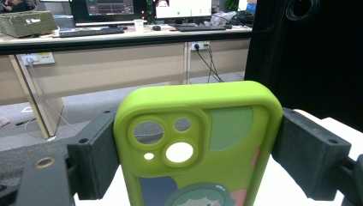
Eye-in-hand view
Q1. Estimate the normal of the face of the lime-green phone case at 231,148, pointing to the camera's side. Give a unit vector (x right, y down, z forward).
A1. (0.12, 0.40, -0.91)

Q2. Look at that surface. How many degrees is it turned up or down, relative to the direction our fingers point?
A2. 7 degrees down

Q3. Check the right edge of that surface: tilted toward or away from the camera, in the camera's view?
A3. Away

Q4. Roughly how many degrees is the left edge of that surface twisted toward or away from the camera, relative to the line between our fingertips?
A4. 7 degrees toward

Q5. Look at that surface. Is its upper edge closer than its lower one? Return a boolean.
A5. True

